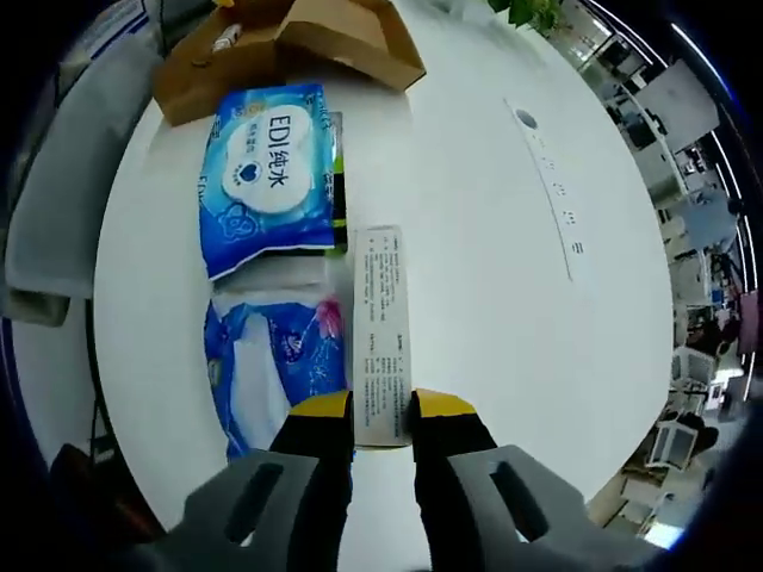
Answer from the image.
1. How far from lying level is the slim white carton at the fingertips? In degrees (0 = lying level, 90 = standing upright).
12°
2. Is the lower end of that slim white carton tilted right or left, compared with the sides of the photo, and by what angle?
right by 2°
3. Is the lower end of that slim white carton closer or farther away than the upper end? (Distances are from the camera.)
closer
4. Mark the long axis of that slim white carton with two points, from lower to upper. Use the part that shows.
(384, 448) and (376, 226)
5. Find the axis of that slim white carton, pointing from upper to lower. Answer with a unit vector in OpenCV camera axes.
(0.04, 0.94, -0.35)
